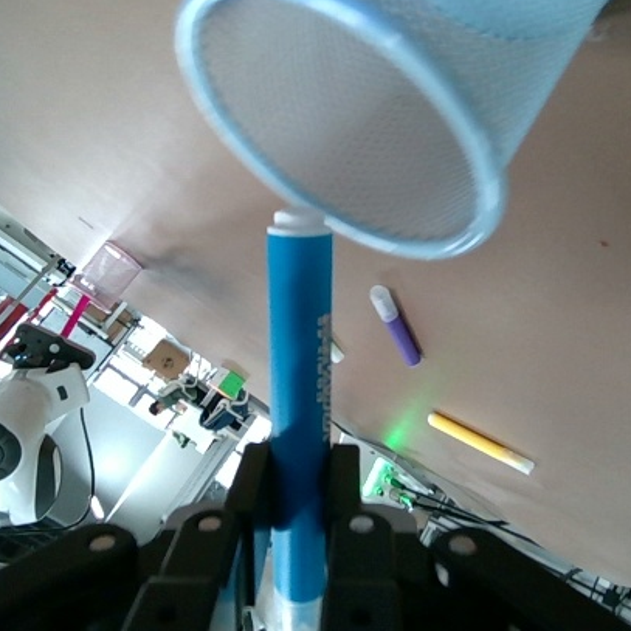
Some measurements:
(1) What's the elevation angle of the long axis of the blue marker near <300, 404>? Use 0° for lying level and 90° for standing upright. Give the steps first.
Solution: Ends: lower <300, 630>; upper <300, 208>
Axis, upper to lower (right, down, forward): x=-0.01, y=0.94, z=0.34
Up: x=-0.55, y=0.80, z=-0.24
Result: 42°.
